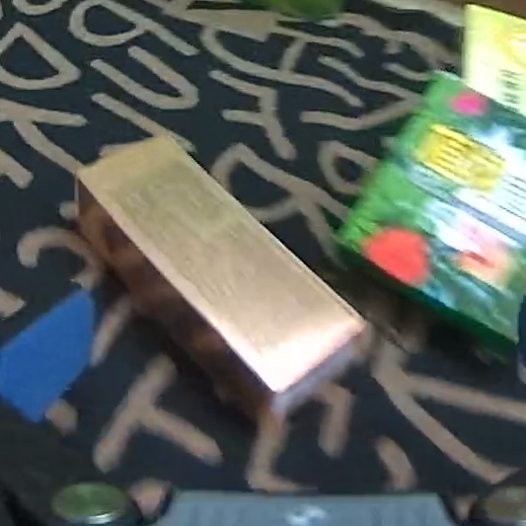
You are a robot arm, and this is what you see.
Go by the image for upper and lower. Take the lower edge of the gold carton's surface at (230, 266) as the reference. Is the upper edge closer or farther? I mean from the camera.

Farther.

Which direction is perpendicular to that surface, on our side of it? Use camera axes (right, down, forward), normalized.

(0.14, -0.60, -0.79)

